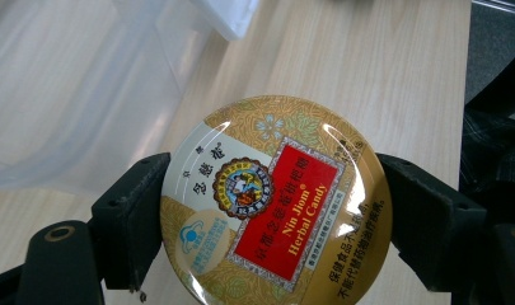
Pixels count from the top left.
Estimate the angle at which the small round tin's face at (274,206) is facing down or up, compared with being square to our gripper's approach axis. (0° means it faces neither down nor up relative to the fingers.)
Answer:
Up by 26 degrees
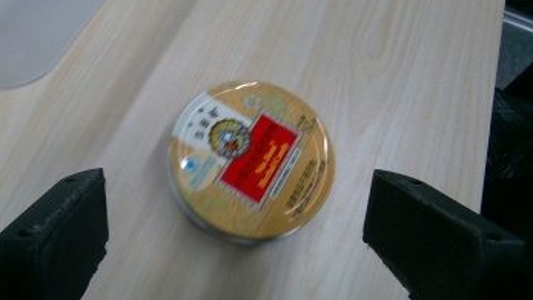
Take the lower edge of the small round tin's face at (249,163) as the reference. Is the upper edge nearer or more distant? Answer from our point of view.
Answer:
More distant
